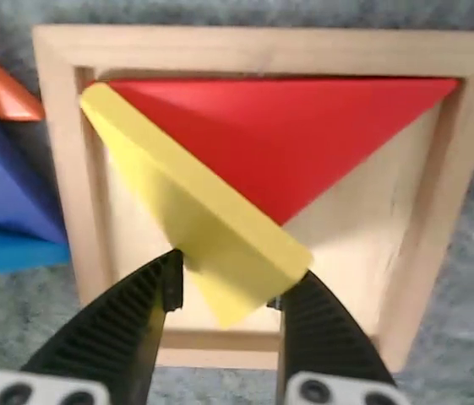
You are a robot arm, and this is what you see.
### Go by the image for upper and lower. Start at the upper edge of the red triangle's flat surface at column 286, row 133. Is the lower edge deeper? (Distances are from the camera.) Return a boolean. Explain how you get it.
Normal (right, down, forward): x=0.04, y=0.51, z=-0.86
Result: True

